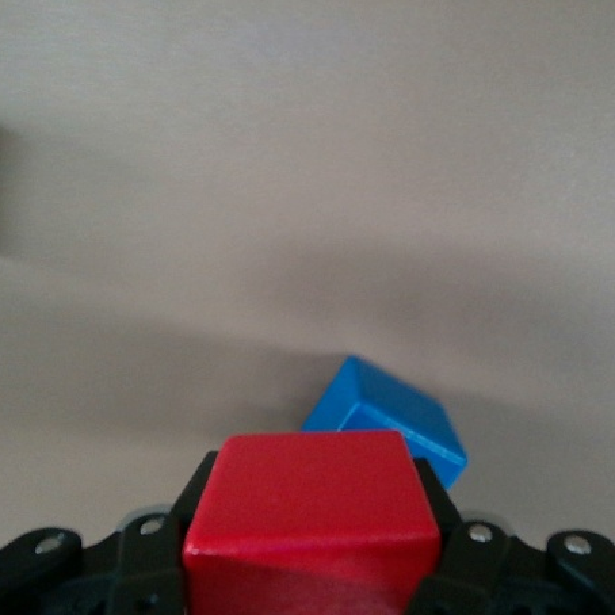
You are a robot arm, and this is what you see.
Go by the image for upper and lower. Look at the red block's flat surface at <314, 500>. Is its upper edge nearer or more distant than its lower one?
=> more distant
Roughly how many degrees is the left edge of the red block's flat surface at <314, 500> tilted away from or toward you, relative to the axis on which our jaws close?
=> toward me by 2 degrees
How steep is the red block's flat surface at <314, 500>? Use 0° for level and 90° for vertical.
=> 86 degrees
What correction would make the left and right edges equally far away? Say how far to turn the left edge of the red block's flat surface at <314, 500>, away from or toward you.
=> turn it toward me by 1 degree
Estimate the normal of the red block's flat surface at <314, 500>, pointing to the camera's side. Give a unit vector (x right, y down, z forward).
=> [-0.01, -0.95, -0.31]
